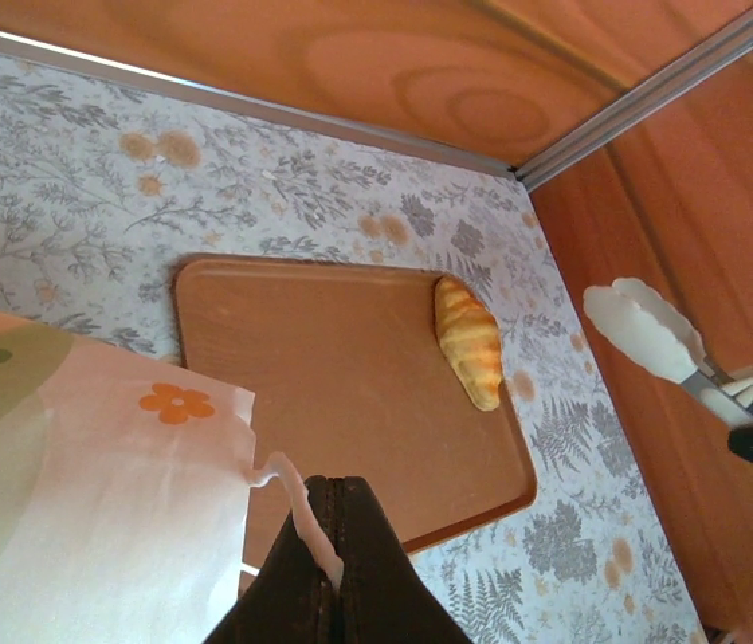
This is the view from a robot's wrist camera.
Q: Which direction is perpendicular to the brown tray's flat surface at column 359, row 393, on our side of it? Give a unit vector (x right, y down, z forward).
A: x=0.63, y=-0.37, z=-0.68
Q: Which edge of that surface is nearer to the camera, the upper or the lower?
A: the lower edge
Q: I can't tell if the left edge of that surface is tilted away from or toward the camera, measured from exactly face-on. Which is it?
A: toward the camera
